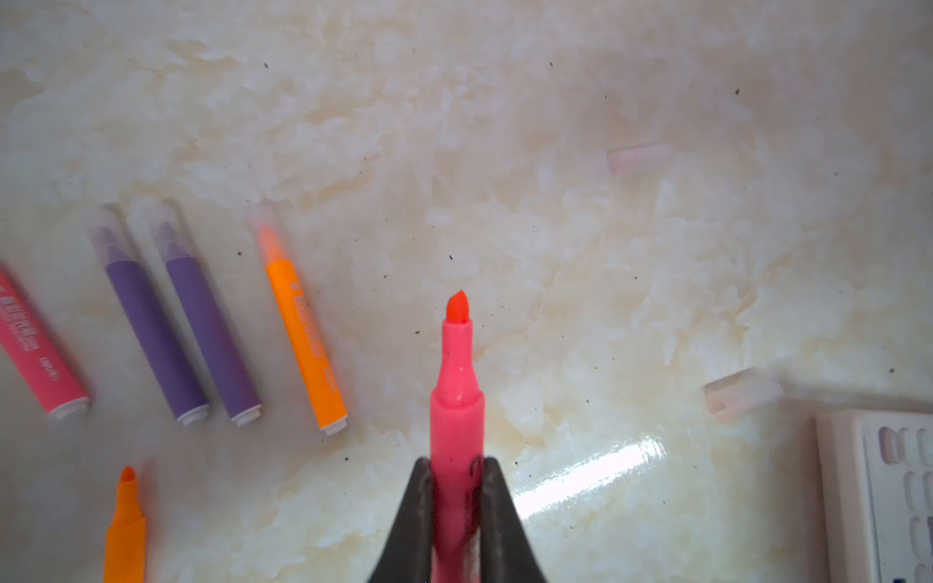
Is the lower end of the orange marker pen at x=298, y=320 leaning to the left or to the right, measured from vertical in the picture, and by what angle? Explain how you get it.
Ends: lower x=338, y=431; upper x=256, y=203
Result: right by 20 degrees
